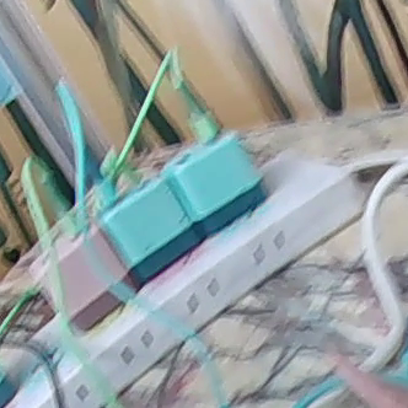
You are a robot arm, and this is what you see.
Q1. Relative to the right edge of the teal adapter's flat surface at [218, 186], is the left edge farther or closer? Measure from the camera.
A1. closer

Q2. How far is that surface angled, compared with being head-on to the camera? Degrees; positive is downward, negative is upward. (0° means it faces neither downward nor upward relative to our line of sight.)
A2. 6

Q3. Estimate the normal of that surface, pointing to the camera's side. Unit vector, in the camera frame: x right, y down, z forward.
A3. (0.32, 0.12, -0.94)

